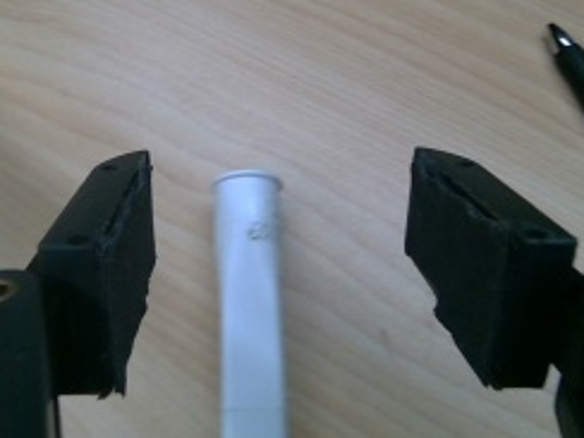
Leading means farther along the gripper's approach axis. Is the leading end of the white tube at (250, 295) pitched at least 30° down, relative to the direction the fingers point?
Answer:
No
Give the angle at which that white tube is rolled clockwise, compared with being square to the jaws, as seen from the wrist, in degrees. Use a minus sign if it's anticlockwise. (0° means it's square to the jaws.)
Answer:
-1
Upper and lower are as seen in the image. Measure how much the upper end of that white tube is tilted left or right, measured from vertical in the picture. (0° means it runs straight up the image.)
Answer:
1° left
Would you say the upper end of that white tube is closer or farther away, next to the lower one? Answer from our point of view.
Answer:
Farther away
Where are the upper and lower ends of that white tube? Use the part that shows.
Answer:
(247, 170) and (253, 437)
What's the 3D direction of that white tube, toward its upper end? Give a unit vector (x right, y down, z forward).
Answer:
[-0.05, -0.95, 0.30]
